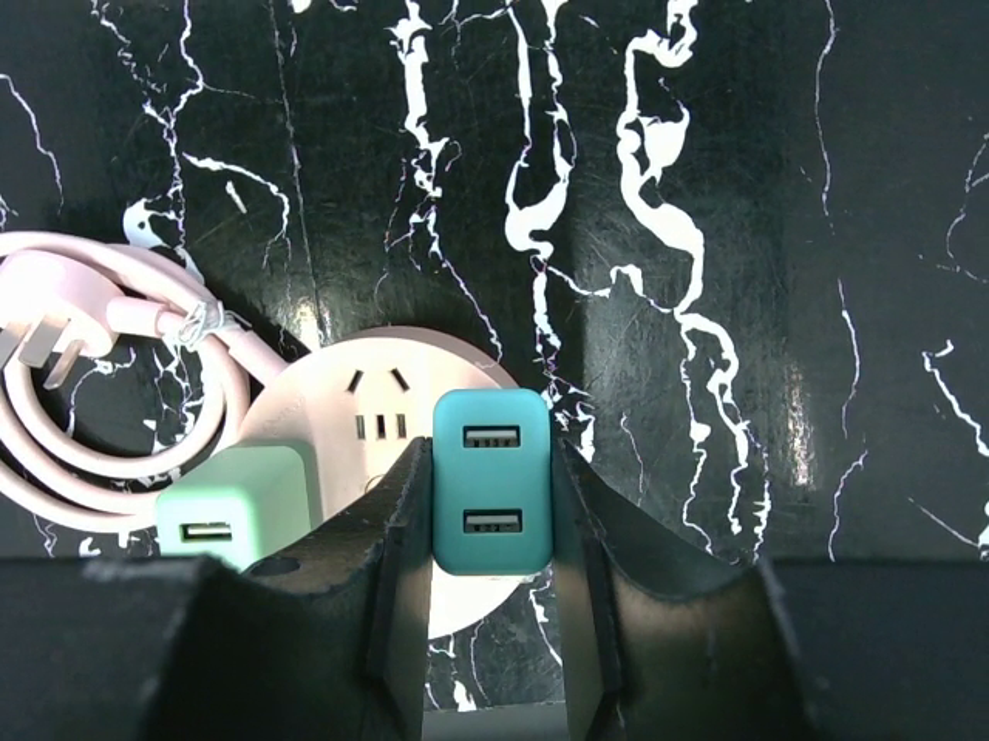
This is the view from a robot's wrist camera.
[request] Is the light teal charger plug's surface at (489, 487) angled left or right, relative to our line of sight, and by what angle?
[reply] left by 2 degrees
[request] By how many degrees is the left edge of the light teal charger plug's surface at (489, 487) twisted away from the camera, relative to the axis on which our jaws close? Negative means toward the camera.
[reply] 1
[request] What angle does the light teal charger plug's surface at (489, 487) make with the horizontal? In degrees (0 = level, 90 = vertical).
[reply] 21 degrees
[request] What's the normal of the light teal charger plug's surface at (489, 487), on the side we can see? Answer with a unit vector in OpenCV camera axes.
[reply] (-0.03, -0.20, -0.98)
